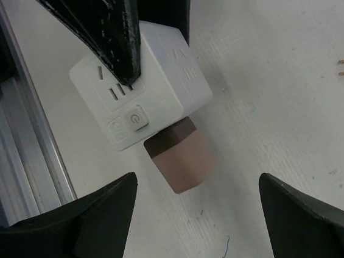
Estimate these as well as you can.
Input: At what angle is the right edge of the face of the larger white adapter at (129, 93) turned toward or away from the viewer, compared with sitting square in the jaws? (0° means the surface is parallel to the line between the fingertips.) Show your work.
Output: Normal (right, down, forward): (-0.38, 0.25, -0.89)
Line between the fingertips: (0.99, 0.00, -0.12)
Result: 16 degrees toward
